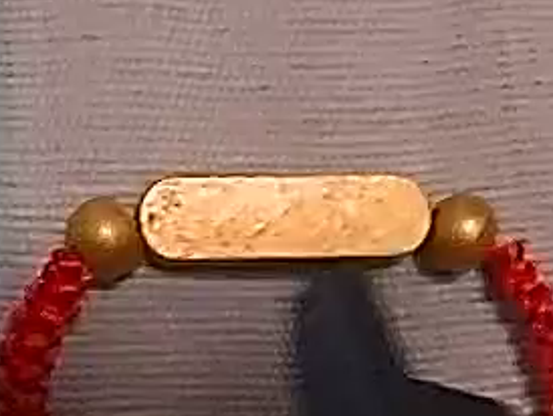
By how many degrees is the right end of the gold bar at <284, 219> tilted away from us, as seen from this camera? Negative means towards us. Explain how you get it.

Ends: right <429, 212>; left <140, 225>
Axis, left to right (right, down, forward): (0.98, -0.04, 0.17)
Result: 10

